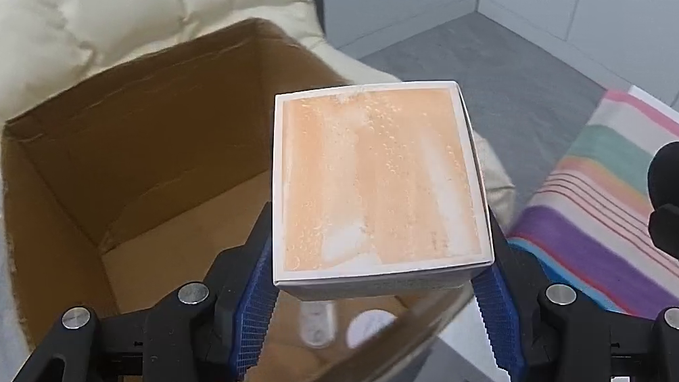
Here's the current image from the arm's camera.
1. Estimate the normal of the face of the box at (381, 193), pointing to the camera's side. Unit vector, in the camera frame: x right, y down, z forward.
[-0.06, -0.31, -0.95]
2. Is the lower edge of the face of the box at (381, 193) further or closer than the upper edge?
Closer.
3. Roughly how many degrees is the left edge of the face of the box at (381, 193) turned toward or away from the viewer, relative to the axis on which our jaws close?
0 deg.
